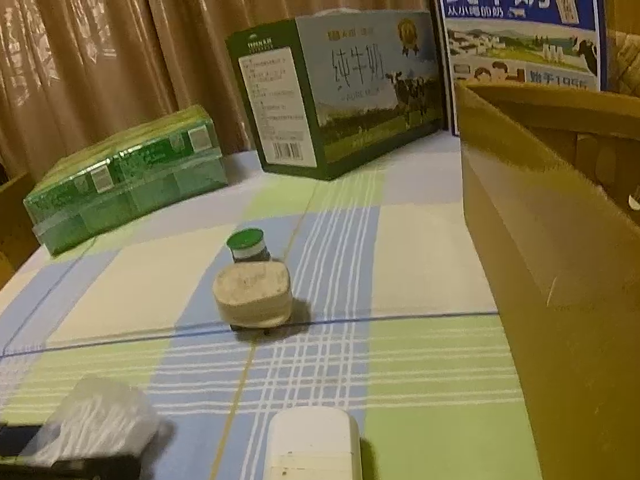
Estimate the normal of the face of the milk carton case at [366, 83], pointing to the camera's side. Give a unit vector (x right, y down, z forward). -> x=0.71, y=0.20, z=-0.67
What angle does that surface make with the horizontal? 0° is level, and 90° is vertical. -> 89°
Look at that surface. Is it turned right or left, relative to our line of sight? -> right
